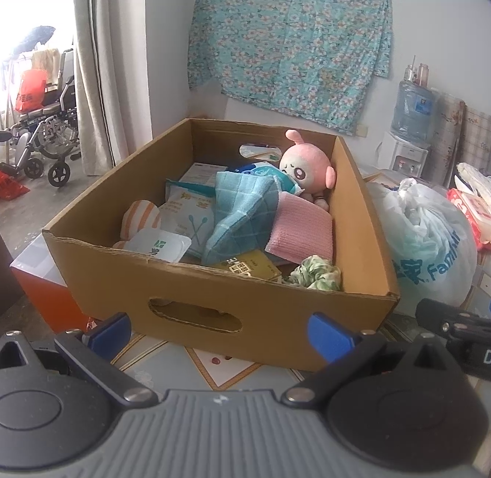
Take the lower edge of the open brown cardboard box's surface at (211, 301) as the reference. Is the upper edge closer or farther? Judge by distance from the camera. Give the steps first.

Normal (right, down, forward): [-0.17, 0.60, -0.78]
Result: Closer

